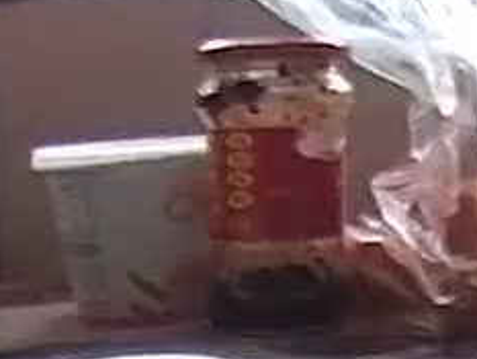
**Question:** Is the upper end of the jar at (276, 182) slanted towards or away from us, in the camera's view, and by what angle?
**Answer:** Towards us by 4 degrees.

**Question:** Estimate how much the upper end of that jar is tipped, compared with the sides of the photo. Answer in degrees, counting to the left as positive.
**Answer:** 0

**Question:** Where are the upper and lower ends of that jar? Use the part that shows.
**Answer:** (275, 37) and (278, 329)

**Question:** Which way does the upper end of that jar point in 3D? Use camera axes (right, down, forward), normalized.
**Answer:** (-0.03, -1.00, -0.07)

